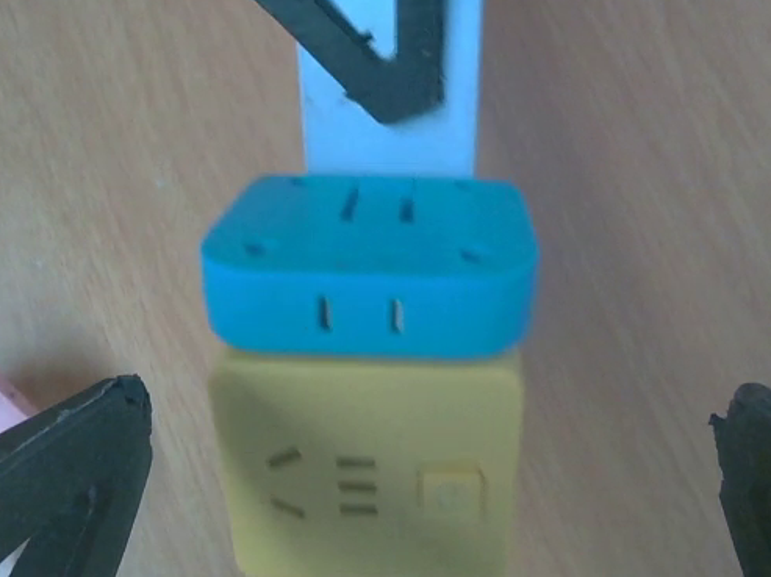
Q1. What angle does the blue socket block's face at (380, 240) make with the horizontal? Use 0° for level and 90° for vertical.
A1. 54 degrees

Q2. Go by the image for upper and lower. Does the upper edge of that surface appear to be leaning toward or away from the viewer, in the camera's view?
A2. away from the viewer

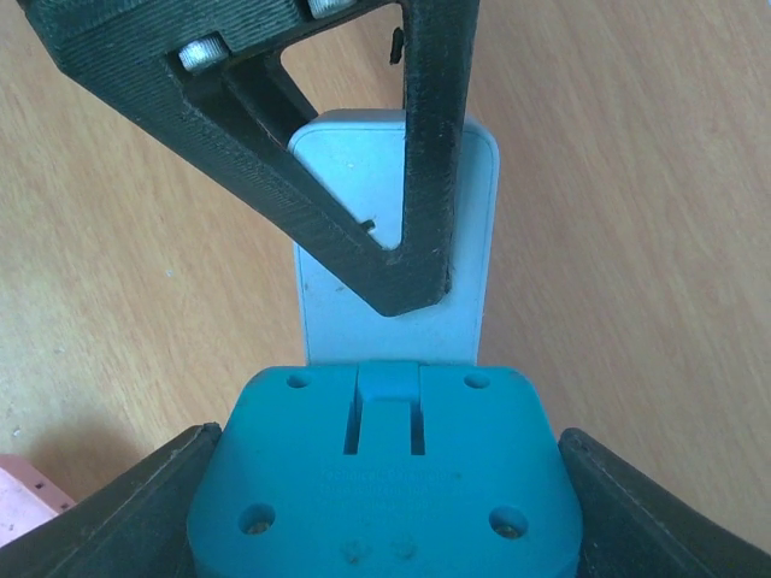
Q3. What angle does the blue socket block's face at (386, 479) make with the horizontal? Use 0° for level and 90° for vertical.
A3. 55 degrees

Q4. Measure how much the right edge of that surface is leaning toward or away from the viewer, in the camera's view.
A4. away from the viewer by 1 degree

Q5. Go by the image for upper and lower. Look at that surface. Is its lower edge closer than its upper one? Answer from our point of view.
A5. yes

